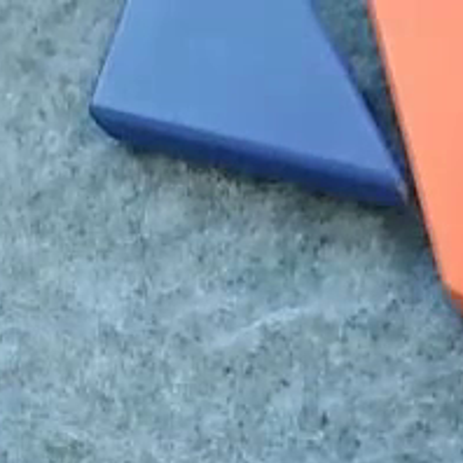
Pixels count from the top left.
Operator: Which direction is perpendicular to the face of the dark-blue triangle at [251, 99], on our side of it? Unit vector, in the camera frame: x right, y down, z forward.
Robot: [-0.33, -0.33, -0.88]
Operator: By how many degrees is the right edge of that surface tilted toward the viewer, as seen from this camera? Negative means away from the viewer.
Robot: 20
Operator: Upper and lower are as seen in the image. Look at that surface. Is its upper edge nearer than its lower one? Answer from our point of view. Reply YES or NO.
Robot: NO
